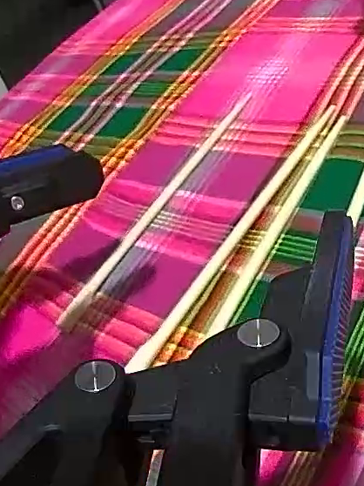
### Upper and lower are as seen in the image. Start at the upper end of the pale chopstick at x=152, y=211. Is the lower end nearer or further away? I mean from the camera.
nearer

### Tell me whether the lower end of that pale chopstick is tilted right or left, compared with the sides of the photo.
left

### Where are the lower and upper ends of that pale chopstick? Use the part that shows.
x=60, y=329 and x=249, y=94

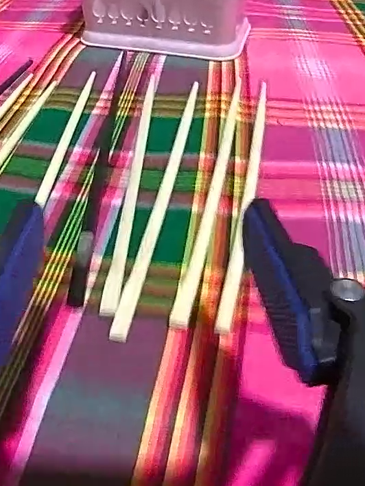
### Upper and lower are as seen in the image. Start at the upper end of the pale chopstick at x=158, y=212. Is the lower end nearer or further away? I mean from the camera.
nearer

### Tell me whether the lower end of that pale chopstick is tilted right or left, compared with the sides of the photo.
left

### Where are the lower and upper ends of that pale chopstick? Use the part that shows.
x=115, y=341 and x=197, y=82

